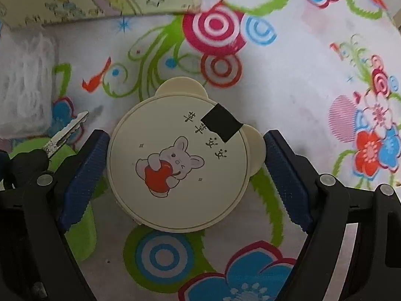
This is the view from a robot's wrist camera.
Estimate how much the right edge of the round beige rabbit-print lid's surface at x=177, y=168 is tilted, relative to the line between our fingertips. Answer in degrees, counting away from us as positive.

-4

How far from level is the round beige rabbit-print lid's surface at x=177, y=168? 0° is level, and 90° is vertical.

5 degrees

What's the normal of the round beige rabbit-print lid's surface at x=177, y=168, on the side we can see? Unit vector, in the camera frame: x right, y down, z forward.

(0.00, -0.02, -1.00)

